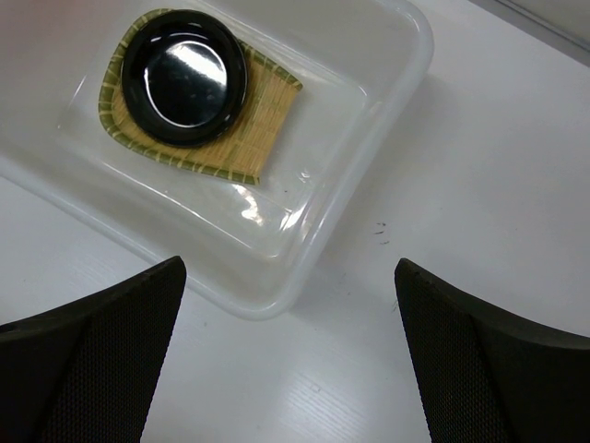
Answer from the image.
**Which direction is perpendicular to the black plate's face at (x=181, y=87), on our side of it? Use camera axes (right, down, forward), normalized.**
[-0.11, 0.04, -0.99]

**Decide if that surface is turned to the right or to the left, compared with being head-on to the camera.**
left

